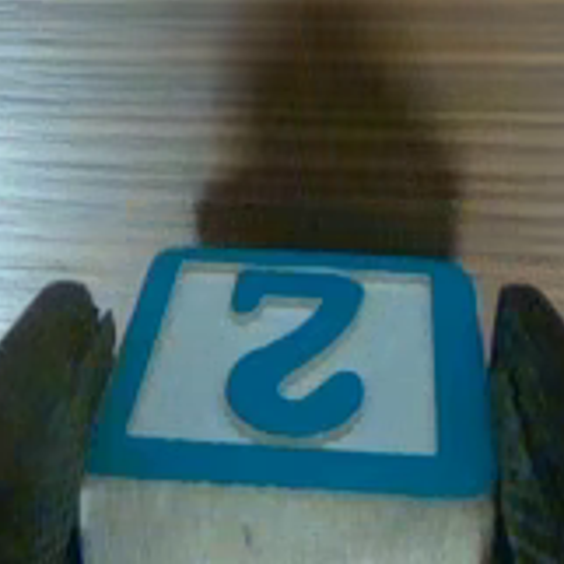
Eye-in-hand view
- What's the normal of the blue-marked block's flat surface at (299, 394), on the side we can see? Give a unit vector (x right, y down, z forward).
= [-0.01, -0.77, -0.64]
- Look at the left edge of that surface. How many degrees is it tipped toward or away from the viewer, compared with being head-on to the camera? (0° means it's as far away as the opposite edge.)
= 0 degrees
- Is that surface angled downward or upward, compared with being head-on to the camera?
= Up
